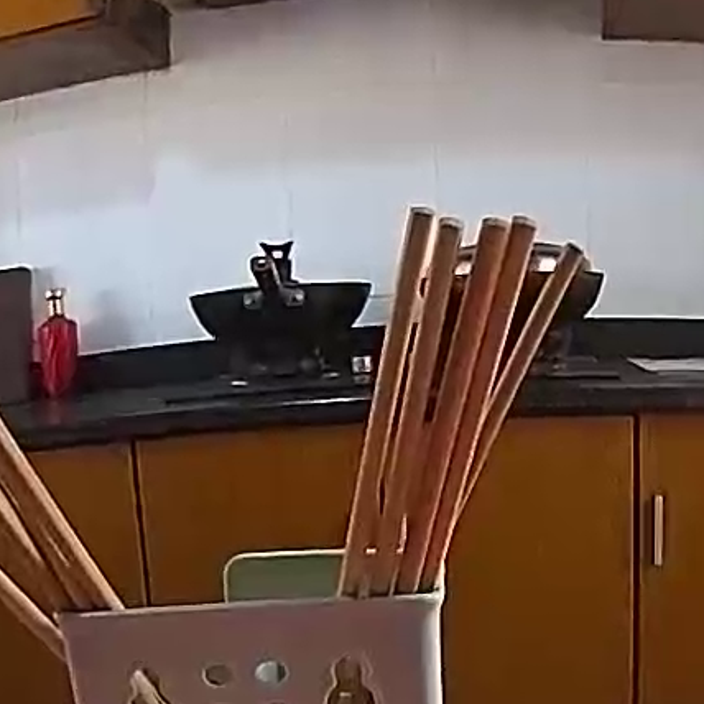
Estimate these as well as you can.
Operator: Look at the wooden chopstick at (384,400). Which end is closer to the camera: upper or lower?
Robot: The upper end.
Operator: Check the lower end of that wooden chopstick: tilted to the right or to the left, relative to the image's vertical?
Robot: Left.
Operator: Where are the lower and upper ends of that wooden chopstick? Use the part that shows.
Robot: (350,594) and (423,208)
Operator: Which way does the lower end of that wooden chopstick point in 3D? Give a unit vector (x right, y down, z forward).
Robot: x=-0.15, y=0.91, z=0.39
